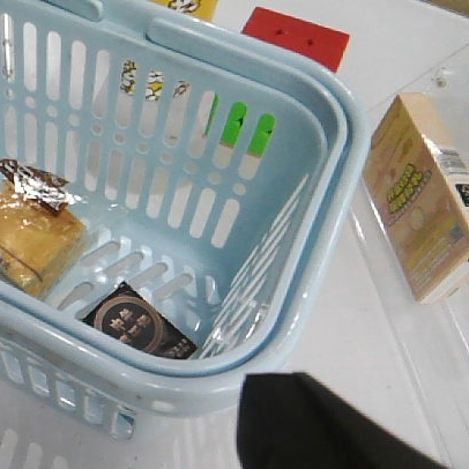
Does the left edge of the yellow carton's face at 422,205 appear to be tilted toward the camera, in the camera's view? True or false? false
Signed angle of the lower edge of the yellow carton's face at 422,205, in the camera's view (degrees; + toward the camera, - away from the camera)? 2
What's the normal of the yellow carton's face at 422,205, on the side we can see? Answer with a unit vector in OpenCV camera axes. [-0.95, 0.00, -0.32]
